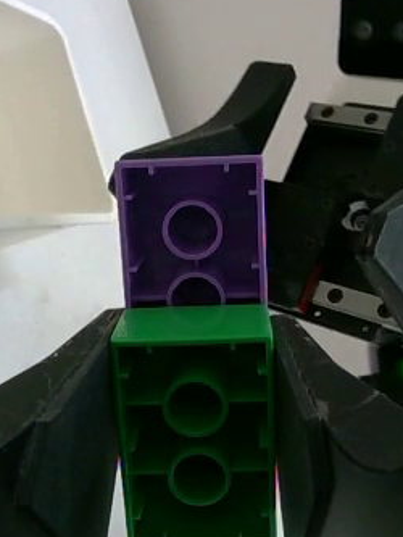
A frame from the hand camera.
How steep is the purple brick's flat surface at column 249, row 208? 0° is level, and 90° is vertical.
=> 76 deg
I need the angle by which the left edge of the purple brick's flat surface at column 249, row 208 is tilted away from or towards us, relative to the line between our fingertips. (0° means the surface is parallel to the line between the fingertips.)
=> 0 deg
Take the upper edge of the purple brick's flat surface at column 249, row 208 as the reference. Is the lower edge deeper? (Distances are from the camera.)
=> Yes
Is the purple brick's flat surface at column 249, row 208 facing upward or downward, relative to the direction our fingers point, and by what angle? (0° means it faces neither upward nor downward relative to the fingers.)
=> 37 deg up
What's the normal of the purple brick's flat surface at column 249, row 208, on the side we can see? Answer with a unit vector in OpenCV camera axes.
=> x=-0.05, y=0.25, z=-0.97
